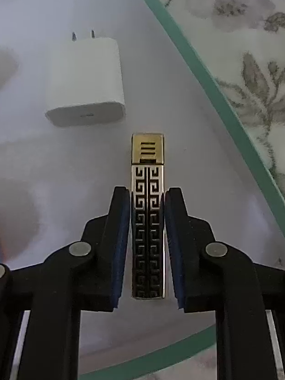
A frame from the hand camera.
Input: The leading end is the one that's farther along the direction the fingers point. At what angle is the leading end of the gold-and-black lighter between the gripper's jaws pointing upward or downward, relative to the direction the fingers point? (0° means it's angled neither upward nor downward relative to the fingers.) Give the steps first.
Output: Ends: upper (146, 133); lower (150, 299)
Axis, lower to upper (right, down, forward): [-0.02, -0.99, 0.15]
Fingers: [0.00, -0.48, 0.88]
Result: up by 53 deg
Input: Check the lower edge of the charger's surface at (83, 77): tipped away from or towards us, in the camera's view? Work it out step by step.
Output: Normal (right, down, forward): [0.05, -0.15, -0.99]
Result: towards
